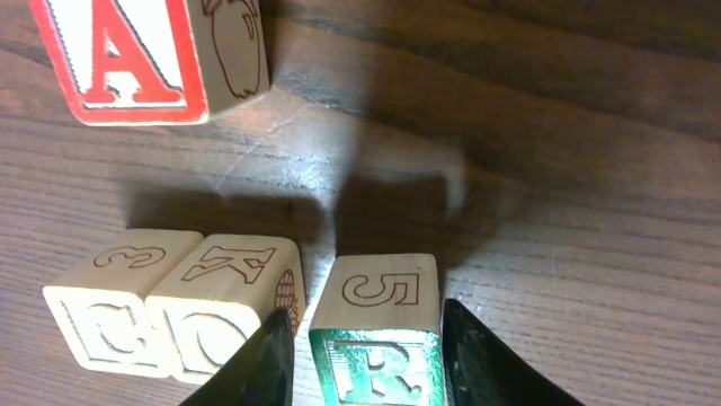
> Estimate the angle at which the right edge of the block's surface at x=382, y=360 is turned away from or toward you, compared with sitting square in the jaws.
Toward by 7°
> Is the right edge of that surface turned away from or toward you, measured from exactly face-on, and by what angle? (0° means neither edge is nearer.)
Toward by 7°
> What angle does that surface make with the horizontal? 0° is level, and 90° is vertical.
4°
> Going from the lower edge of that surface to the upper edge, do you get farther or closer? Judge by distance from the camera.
Closer
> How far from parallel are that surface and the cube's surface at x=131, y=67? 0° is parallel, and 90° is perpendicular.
3°
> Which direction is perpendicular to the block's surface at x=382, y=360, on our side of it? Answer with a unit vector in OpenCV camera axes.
x=-0.13, y=0.37, z=-0.92
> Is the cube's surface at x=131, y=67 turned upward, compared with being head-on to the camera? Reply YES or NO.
NO
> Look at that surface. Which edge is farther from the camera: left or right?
Left
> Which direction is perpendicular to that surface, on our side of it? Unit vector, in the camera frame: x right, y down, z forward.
x=-0.16, y=0.41, z=-0.90
